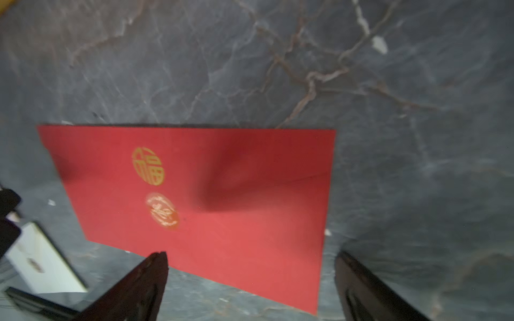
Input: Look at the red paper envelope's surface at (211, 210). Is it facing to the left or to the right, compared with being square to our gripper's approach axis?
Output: left
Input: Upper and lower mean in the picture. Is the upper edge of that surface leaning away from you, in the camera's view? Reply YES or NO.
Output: NO
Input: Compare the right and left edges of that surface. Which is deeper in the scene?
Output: left
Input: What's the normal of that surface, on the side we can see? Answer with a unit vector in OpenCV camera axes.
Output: (-0.31, 0.36, -0.88)
